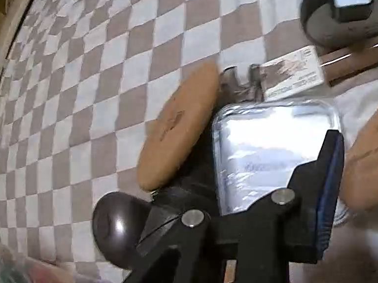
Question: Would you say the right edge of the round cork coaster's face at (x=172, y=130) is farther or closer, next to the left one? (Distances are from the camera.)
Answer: Closer

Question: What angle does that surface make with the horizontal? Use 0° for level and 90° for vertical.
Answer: 29 degrees

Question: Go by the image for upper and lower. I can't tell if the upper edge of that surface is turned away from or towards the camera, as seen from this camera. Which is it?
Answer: Away from the camera

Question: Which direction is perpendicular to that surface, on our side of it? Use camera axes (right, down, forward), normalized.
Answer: x=-0.81, y=-0.49, z=-0.34

